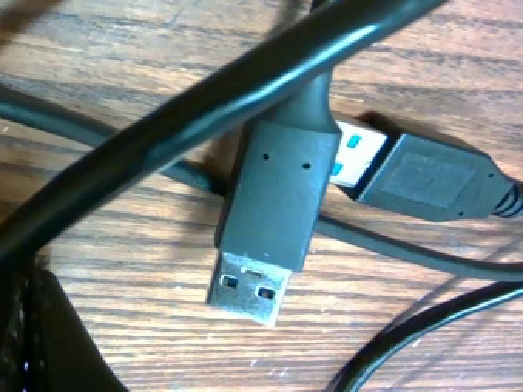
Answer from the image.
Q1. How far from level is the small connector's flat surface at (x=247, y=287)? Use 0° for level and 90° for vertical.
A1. 27°.

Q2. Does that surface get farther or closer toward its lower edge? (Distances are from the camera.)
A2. Farther.

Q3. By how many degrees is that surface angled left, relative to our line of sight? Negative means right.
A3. -7

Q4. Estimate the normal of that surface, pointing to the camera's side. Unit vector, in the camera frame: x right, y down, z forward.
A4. x=0.13, y=0.50, z=-0.86

